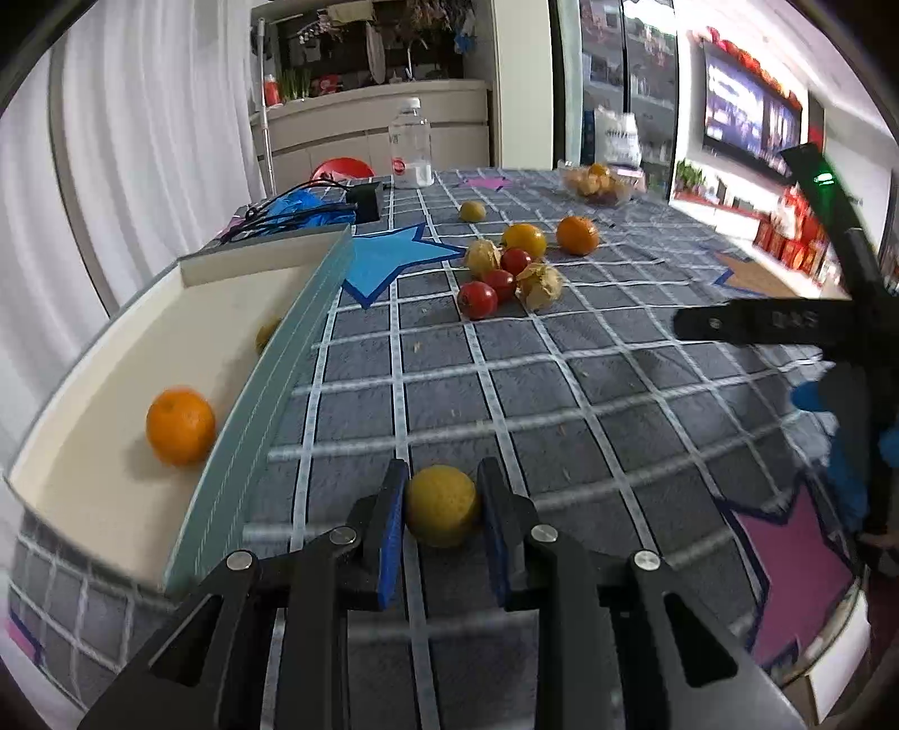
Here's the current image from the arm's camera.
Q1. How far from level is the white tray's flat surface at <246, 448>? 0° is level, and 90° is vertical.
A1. 85 deg

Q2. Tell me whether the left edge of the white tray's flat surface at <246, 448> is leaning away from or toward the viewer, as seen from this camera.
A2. Toward

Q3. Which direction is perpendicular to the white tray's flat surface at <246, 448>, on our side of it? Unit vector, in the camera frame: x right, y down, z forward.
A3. x=1.00, y=0.02, z=0.03

